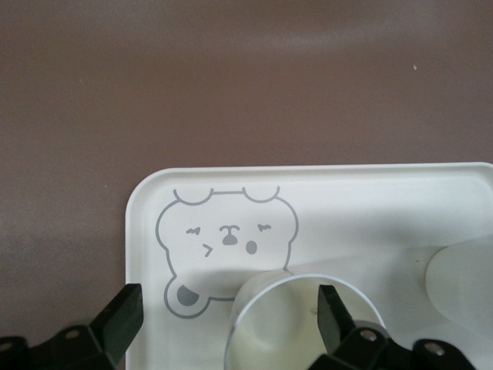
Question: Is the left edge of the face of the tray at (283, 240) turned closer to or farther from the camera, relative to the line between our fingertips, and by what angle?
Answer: 9 degrees closer.

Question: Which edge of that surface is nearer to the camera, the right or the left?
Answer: Left.

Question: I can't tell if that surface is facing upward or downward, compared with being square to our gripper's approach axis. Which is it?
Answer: Up.

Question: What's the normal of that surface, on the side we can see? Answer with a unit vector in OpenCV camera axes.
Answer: (0.13, -0.15, -0.98)

